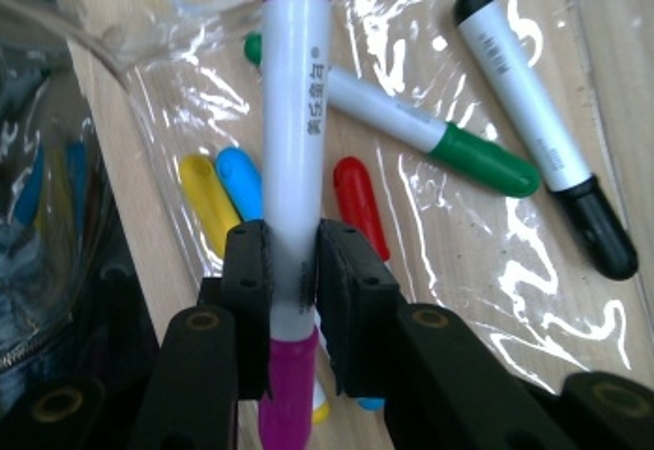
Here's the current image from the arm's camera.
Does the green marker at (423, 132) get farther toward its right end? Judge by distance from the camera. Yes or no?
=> Yes
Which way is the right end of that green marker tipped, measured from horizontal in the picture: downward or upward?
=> Down
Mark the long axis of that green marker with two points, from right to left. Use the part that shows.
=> (536, 188) and (323, 82)
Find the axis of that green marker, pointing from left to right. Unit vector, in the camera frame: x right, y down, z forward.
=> (0.88, 0.45, 0.13)
